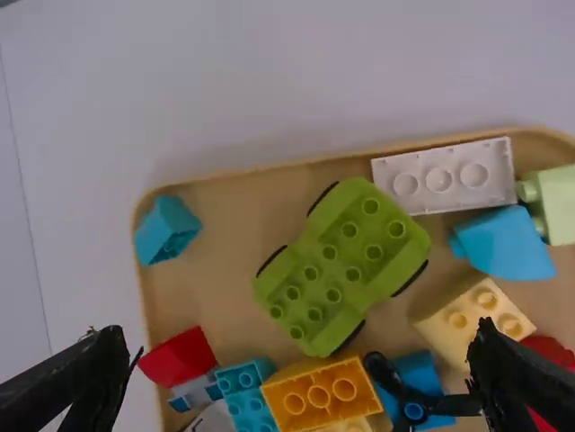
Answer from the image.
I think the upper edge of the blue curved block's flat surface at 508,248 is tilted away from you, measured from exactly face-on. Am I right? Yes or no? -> no
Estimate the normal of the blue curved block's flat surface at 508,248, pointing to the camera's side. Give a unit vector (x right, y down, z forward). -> (-0.37, 0.08, -0.93)
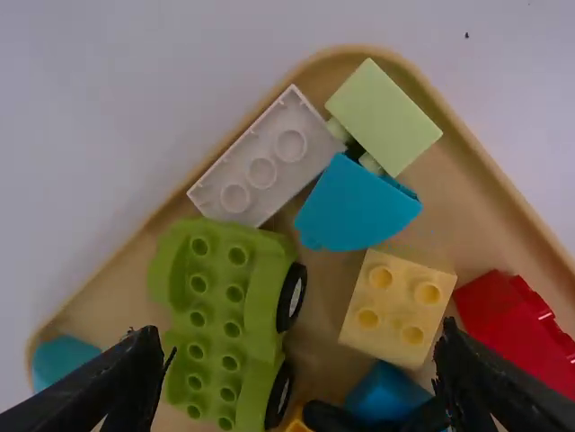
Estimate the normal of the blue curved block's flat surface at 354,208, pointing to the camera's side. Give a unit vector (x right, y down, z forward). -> (-0.31, 0.20, -0.93)
